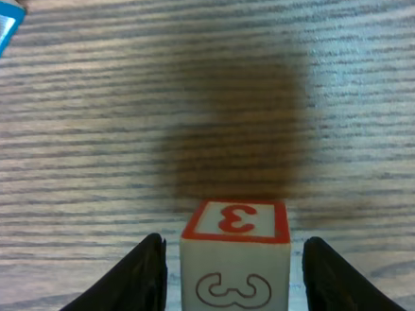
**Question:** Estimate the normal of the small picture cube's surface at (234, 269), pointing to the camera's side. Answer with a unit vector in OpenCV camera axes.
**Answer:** (-0.12, 0.16, -0.98)

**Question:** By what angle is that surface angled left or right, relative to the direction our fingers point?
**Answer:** 0°

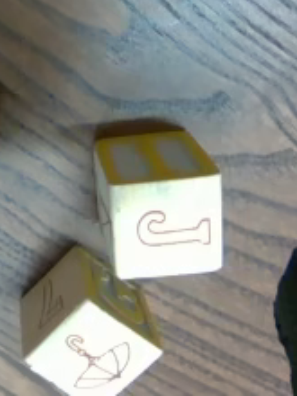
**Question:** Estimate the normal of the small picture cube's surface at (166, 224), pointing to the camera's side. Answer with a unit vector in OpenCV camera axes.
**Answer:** (0.22, 0.46, -0.86)

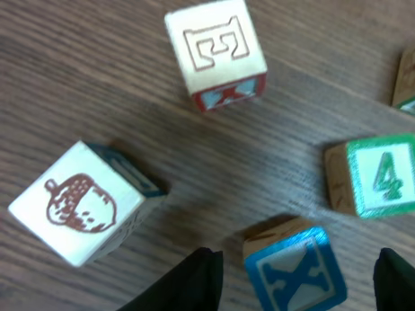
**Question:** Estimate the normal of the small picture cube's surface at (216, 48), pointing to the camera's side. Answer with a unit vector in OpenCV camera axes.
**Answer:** (-0.14, -0.06, -0.99)

